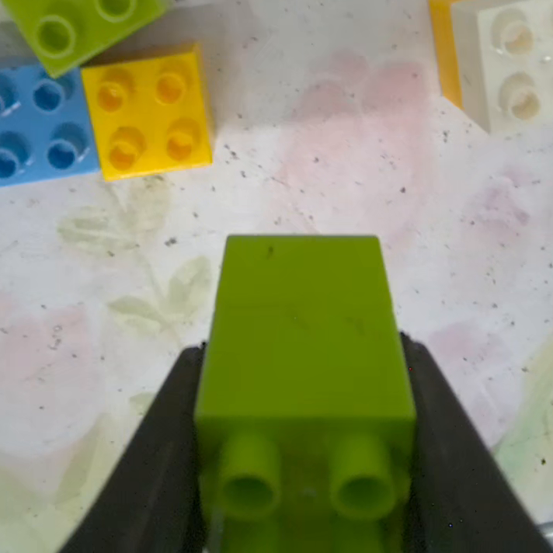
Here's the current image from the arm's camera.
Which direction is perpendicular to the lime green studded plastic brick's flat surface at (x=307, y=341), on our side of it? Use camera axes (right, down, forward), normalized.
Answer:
(-0.03, -0.71, -0.70)
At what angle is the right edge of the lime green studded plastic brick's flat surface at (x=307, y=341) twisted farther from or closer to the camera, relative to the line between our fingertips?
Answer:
1 degree closer.
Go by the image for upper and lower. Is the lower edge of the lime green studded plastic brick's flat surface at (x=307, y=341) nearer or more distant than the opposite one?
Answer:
Nearer.
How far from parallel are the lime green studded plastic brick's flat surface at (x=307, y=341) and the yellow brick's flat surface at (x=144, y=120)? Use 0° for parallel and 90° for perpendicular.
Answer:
77 degrees.
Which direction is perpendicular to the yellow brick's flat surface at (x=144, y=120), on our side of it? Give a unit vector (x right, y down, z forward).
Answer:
(0.08, 0.52, -0.85)
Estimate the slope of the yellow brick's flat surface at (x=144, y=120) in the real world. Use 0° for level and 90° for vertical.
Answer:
2 degrees.
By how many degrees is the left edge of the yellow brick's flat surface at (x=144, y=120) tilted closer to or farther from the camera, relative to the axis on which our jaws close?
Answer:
7 degrees closer.
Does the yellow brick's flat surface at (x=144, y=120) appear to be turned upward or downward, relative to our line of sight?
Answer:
Down.
